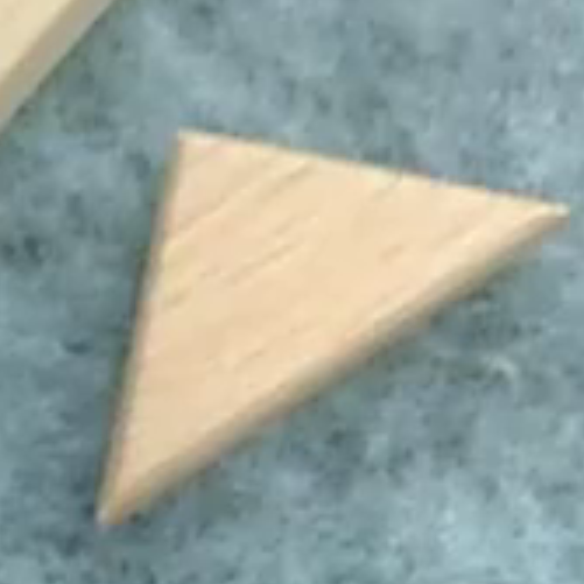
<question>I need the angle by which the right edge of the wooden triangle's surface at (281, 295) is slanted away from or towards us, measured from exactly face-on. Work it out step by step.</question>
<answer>Normal (right, down, forward): [0.11, -0.27, -0.96]
Result: away from us by 6 degrees</answer>
